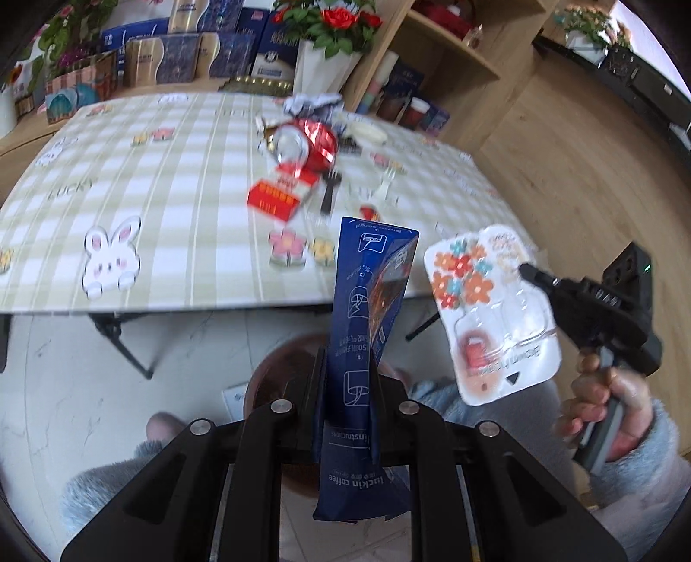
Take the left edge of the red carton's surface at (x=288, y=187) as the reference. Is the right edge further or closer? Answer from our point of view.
Further.
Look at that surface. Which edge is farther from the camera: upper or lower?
The upper edge.
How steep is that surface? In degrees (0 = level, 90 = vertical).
2°.
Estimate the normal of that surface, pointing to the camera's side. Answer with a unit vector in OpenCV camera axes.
(0.40, -0.52, -0.75)
